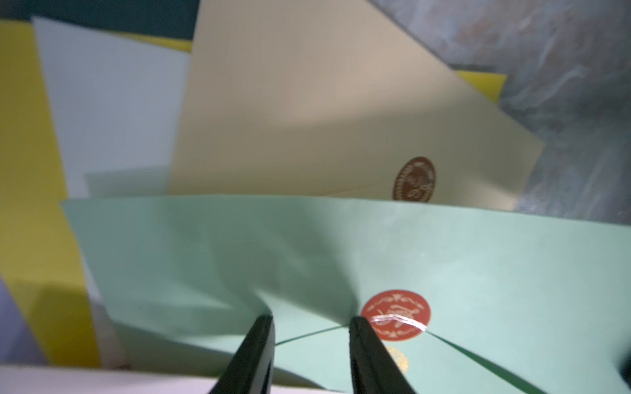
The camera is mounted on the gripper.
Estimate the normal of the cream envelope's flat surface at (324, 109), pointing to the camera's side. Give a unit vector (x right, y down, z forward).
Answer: x=0.39, y=0.32, z=-0.86
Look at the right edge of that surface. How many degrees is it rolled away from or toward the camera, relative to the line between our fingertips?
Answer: away from the camera by 22 deg
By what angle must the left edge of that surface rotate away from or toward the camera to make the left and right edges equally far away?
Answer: turn it away from the camera by 25 deg
